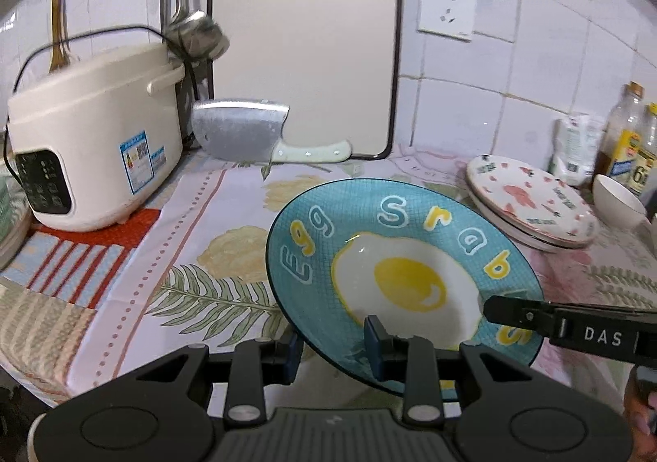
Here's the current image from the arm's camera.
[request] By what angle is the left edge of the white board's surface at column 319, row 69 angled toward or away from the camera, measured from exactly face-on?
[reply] 6 degrees away from the camera
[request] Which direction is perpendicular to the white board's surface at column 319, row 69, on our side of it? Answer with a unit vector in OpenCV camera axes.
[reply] x=-0.07, y=0.49, z=-0.87
